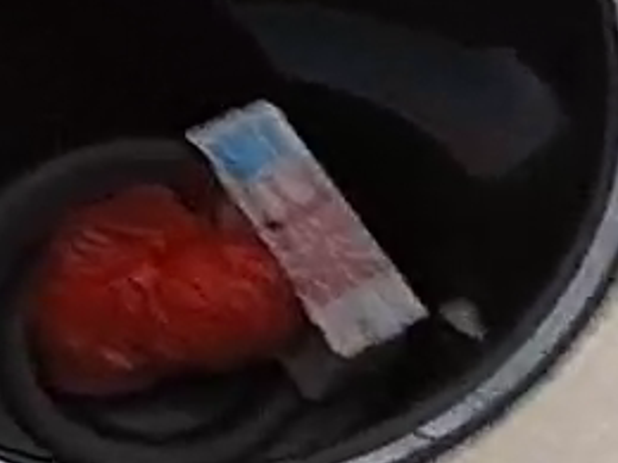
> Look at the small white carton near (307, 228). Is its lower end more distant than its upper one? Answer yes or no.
no
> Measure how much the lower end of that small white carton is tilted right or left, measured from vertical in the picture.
right by 34 degrees
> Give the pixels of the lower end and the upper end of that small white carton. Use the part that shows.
(389, 345) and (227, 109)
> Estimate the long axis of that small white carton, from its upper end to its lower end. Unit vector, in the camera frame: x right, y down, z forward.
[0.53, 0.81, -0.24]
